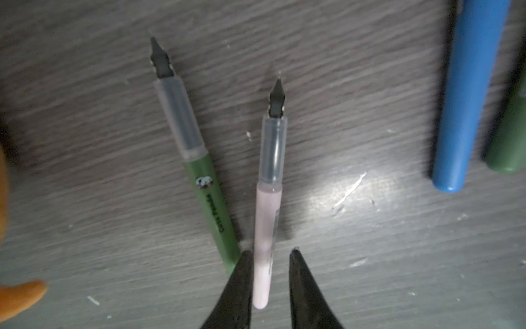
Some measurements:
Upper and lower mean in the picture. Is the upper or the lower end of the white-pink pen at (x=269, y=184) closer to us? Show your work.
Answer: Ends: lower (x=259, y=309); upper (x=278, y=78)
Axis, upper to lower (right, down, forward): (-0.07, 0.92, 0.38)
Result: upper
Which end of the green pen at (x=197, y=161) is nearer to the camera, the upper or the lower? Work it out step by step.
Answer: Ends: lower (x=237, y=269); upper (x=151, y=36)
Axis, upper to lower (right, down, forward): (0.24, 0.90, 0.36)
Result: upper
